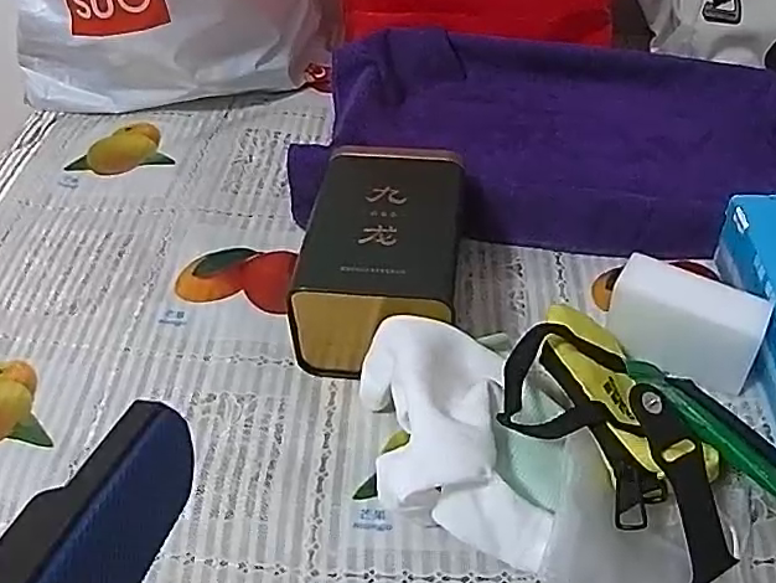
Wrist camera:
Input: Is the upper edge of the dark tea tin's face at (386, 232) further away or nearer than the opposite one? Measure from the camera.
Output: further away
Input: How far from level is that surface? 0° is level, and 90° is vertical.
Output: 1 degree
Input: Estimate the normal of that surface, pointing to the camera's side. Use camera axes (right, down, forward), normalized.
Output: [-0.04, -0.70, -0.71]
